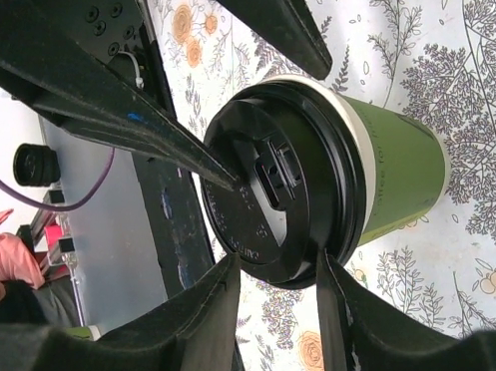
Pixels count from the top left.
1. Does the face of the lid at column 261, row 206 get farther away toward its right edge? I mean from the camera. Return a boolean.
false
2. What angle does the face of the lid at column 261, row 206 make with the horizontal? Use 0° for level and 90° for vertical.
7°
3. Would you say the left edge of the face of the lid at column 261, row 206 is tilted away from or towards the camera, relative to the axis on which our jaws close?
away
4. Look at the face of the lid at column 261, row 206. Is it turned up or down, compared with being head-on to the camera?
down
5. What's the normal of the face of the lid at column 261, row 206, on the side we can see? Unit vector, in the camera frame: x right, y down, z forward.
(-0.78, 0.18, -0.60)
